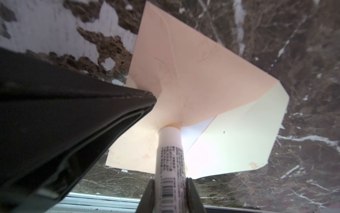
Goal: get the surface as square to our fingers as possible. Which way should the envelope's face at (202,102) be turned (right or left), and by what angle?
Turn it 3 degrees left.
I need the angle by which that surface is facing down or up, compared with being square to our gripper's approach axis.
9 degrees down.
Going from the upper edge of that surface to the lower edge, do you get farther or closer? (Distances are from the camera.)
Farther.
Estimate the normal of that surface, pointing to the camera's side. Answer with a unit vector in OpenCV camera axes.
x=0.07, y=0.58, z=-0.81
